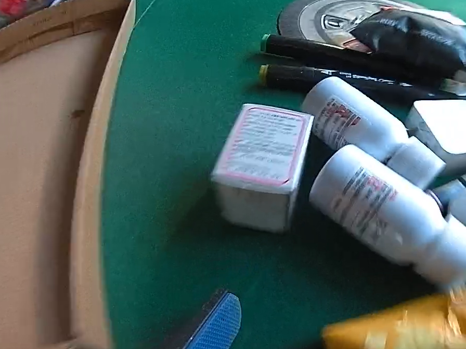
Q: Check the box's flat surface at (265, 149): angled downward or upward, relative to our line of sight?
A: up
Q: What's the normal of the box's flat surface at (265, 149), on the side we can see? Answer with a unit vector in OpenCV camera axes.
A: x=-0.10, y=-0.59, z=-0.80
